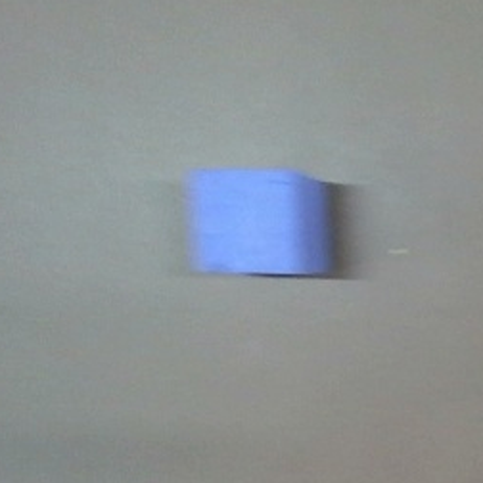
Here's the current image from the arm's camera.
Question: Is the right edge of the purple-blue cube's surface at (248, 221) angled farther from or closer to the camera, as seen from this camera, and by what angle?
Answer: Closer to the camera by 21°.

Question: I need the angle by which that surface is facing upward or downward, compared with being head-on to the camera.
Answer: 0°.

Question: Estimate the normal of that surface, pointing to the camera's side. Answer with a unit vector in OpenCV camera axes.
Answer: x=-0.36, y=0.02, z=-0.93

